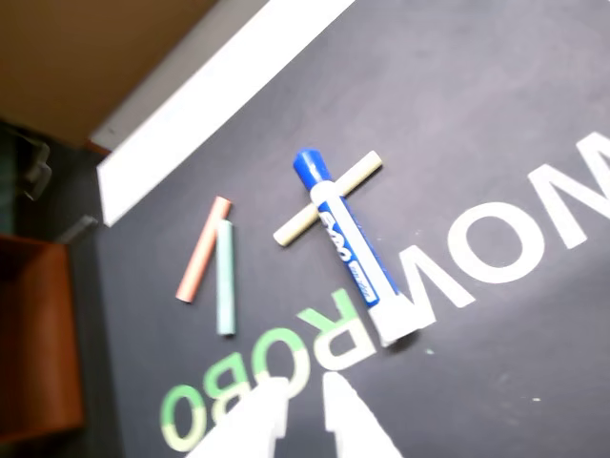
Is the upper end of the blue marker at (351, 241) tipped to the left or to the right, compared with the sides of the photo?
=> left
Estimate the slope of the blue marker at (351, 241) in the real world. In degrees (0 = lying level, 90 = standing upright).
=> 5 degrees
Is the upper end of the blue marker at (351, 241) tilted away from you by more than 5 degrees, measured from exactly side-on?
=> yes
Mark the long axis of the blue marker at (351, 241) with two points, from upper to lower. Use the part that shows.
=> (301, 151) and (404, 337)
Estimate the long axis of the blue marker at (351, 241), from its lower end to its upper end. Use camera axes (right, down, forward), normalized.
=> [-0.42, -0.83, 0.37]
